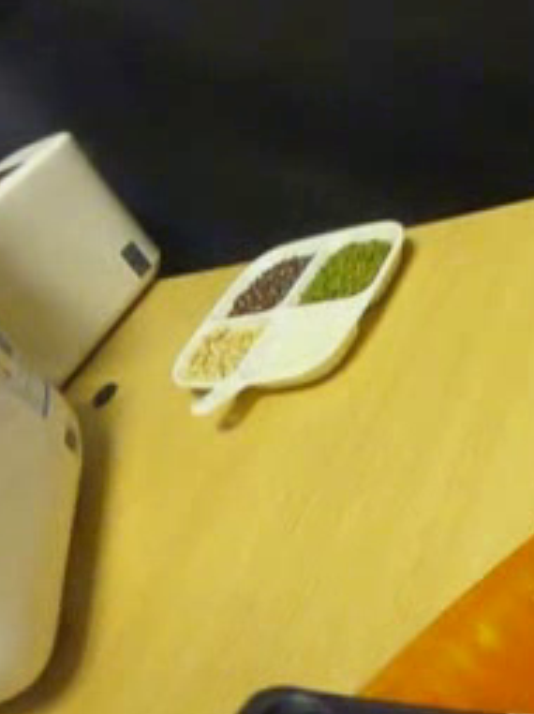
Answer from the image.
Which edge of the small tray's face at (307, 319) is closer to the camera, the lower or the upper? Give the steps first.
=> Normal (right, down, forward): x=-0.59, y=-0.69, z=-0.42
Result: Lower.
